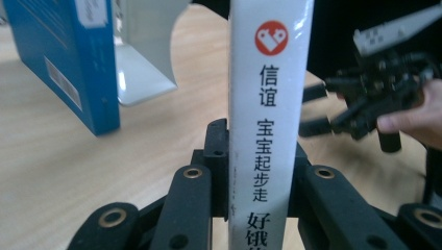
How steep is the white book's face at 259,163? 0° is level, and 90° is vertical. 64°
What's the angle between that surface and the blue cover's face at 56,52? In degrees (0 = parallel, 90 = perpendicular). 38°
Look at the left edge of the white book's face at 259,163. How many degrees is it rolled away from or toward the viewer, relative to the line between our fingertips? away by 3°
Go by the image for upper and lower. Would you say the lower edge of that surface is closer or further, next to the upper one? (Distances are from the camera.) further
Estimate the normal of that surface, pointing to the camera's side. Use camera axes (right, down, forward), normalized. [-0.05, 0.30, -0.95]
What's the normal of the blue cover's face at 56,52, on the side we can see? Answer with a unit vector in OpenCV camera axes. [-0.62, 0.42, -0.67]
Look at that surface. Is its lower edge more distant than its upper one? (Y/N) Y
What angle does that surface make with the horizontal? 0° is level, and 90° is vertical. 89°
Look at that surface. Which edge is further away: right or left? left
